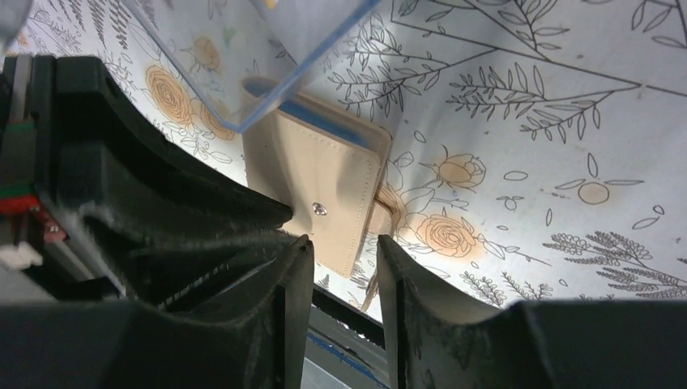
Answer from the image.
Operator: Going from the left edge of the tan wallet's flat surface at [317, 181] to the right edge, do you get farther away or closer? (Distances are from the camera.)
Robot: Closer
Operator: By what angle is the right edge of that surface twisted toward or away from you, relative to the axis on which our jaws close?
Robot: 29 degrees toward
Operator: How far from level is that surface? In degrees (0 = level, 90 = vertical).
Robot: 1 degree
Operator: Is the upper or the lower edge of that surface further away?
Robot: Lower
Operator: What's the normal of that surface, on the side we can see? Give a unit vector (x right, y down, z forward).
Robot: (-0.50, 0.57, -0.65)
